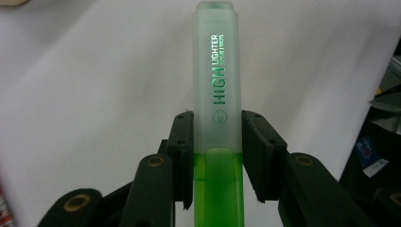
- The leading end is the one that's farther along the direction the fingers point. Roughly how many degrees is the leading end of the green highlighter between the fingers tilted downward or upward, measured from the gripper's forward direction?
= up by 64 deg
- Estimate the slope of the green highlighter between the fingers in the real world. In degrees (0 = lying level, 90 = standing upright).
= 2 deg
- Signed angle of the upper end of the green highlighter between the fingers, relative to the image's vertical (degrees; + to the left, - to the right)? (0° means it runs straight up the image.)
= 1
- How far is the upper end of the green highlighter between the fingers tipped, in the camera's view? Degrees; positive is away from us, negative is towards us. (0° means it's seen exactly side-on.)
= 11
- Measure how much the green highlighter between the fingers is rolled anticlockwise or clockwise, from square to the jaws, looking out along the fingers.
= 0 deg
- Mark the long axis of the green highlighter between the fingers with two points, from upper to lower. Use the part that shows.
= (214, 1) and (217, 226)
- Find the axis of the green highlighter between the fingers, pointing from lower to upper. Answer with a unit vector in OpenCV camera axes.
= (0.00, -0.99, 0.15)
